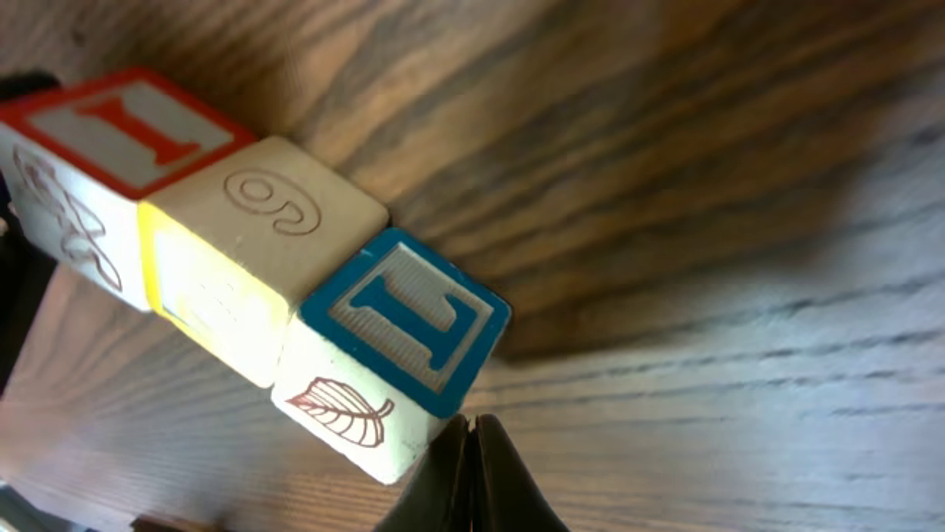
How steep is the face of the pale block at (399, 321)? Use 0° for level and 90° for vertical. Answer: 84°.
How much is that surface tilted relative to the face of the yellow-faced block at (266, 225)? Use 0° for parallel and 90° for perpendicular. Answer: 1°.
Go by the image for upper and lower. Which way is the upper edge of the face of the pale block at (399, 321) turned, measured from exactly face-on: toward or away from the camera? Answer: Away.
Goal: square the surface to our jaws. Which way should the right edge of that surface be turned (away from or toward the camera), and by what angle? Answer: Turn it 22° toward the camera.
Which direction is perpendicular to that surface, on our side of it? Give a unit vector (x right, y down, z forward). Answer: [0.37, -0.56, -0.74]
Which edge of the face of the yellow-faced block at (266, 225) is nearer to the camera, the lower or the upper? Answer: Lower.
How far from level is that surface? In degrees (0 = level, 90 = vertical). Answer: 85°.
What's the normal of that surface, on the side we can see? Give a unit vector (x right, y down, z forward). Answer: [0.38, -0.58, -0.72]
